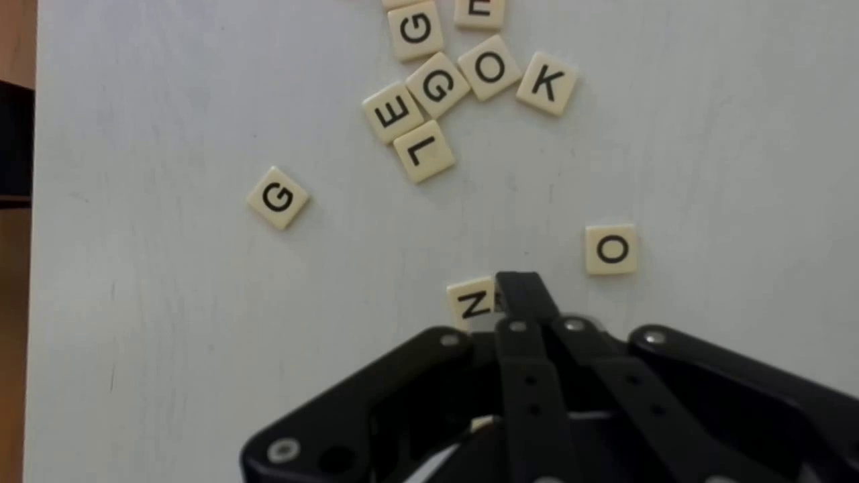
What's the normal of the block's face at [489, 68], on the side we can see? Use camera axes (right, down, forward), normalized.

(-0.09, 0.08, -0.99)

